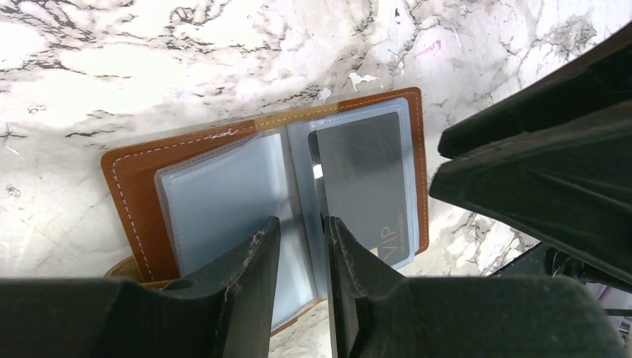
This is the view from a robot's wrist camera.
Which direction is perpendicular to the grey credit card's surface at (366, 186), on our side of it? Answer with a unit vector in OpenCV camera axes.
[0.47, 0.17, -0.87]
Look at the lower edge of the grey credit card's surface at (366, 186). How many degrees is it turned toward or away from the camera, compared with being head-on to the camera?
away by 14°
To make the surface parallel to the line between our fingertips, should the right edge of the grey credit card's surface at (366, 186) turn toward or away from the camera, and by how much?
turn it toward the camera by 28°
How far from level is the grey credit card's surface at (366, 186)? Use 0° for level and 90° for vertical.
5°
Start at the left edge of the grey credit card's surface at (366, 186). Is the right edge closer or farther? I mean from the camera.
farther
